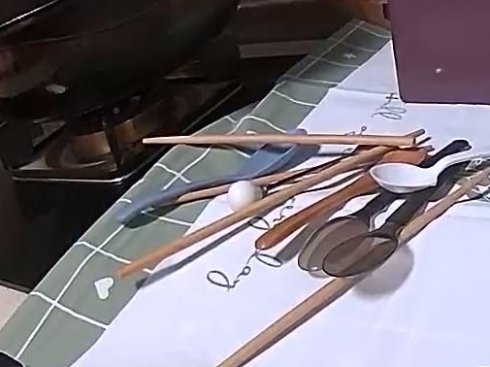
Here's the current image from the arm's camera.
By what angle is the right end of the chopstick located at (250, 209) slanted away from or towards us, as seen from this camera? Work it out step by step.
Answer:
Ends: right (388, 146); left (118, 278)
Axis, left to right (right, down, forward): [0.88, -0.38, 0.28]
Result: 17 degrees away
